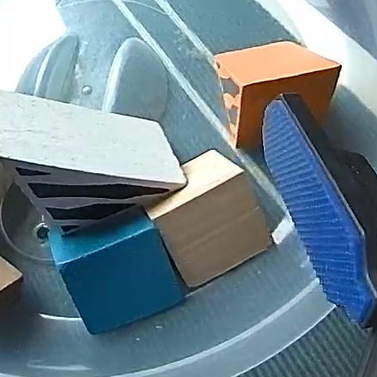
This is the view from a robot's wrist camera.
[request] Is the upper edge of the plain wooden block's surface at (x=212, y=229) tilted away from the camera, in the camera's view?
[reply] No
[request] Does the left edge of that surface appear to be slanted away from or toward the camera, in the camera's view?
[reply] Toward
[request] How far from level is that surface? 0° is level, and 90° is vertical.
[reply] 44°
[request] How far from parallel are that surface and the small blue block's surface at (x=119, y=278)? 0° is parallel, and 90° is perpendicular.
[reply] 1°
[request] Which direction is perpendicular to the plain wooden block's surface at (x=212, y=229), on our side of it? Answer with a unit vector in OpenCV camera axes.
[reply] [0.31, 0.29, -0.90]
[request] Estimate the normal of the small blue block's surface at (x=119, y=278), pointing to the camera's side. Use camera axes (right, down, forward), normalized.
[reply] [0.32, 0.28, -0.91]
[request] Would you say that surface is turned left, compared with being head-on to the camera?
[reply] No
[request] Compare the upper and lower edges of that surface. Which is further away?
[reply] Lower
